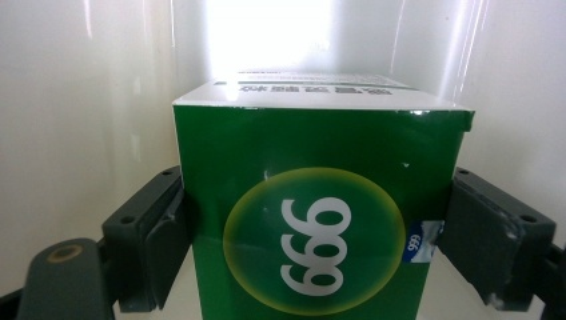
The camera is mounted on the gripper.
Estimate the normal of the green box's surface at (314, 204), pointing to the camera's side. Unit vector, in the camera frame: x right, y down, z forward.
[0.00, 0.31, -0.95]
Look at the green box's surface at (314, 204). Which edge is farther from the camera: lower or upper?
Lower
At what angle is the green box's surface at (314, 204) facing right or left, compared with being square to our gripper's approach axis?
0 degrees
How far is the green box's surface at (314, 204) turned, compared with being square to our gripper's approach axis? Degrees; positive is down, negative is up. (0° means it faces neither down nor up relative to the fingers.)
1
